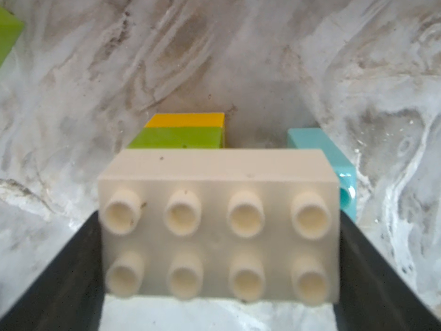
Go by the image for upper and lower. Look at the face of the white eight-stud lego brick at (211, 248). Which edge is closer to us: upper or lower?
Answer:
the upper edge
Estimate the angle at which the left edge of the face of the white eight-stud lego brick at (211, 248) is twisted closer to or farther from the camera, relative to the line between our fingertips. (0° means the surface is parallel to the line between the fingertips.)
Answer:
3 degrees farther from the camera
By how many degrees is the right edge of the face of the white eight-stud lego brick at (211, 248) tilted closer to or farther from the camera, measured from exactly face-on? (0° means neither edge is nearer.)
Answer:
6 degrees closer to the camera
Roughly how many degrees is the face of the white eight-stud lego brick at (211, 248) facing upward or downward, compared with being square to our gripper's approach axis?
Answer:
26 degrees upward
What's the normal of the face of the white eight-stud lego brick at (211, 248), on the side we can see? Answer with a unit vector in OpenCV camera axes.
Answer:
(-0.06, 0.34, -0.94)
